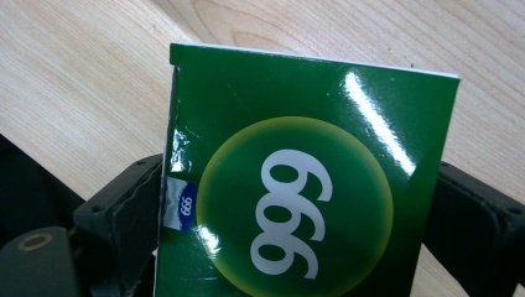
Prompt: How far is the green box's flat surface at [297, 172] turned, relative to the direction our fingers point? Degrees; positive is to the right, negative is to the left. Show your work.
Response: Normal (right, down, forward): (-0.09, 0.12, -0.99)
Fingers: (-0.01, -0.31, 0.95)
Result: -5

